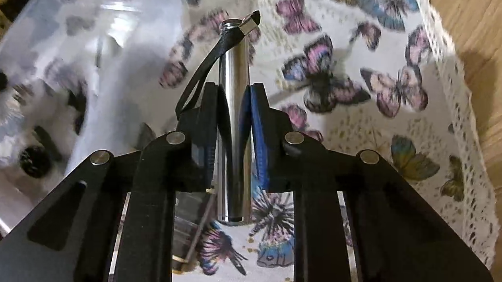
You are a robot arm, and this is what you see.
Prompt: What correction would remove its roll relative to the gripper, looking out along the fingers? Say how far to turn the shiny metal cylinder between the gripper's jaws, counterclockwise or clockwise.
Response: Turn it clockwise by 1 deg

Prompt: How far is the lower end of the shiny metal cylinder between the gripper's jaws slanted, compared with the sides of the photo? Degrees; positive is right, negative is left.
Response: 1

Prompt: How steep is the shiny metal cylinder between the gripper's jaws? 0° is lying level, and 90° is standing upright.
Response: 17 deg

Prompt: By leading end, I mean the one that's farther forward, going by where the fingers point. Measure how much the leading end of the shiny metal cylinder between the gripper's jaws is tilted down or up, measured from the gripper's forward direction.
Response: Up by 51 deg

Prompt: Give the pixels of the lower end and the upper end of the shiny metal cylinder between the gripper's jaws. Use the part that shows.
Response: (236, 224) and (234, 36)

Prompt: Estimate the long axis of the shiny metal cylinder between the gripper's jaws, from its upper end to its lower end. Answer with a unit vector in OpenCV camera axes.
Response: [0.02, 1.00, 0.03]

